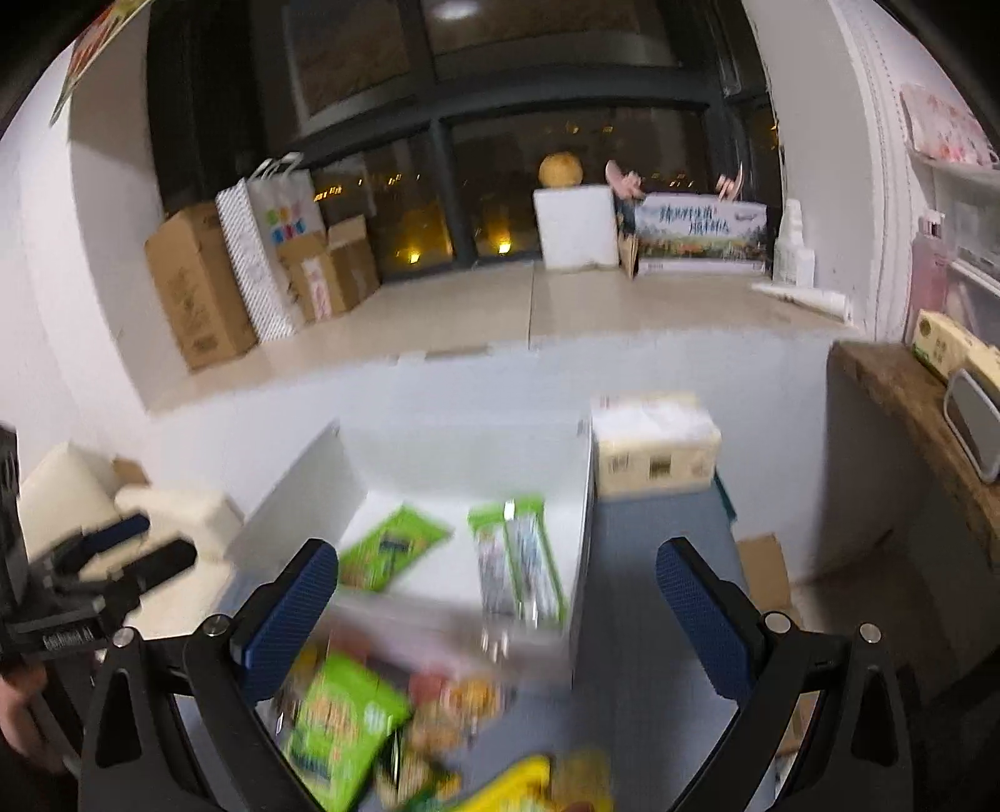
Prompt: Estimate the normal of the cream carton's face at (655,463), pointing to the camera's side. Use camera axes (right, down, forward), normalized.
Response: (-0.07, 0.56, -0.82)

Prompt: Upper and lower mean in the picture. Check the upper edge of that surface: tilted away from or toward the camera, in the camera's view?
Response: toward

